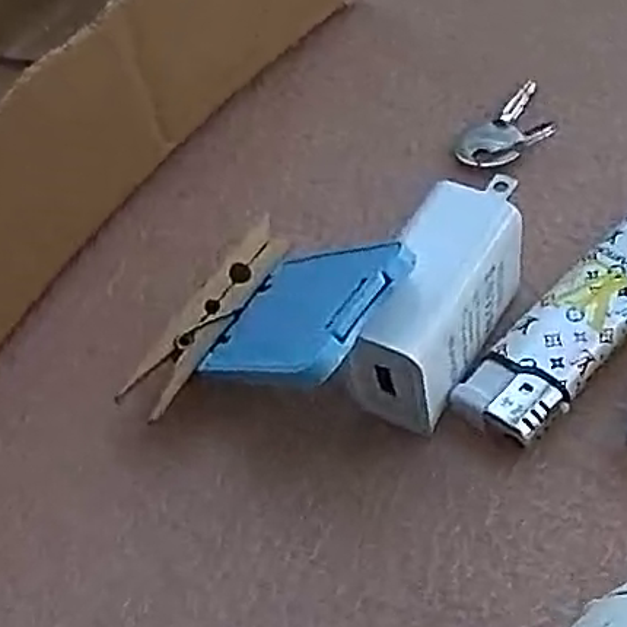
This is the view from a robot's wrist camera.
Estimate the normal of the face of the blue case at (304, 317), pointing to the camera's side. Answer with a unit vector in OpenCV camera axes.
(-0.65, -0.68, -0.33)
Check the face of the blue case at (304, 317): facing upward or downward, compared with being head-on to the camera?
Upward
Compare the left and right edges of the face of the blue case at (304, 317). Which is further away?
The left edge
